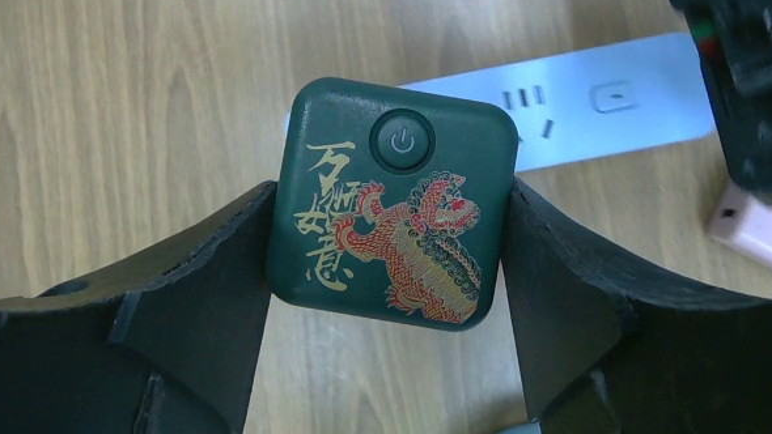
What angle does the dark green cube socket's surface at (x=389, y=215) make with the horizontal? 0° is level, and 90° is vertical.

8 deg.

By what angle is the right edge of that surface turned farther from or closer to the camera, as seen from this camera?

0 deg.

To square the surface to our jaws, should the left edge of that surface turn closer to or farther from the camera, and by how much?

Turn it farther from the camera by 3 deg.

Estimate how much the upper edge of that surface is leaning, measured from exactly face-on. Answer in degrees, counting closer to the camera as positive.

7

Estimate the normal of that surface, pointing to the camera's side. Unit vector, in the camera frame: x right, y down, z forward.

[0.00, 0.13, -0.99]

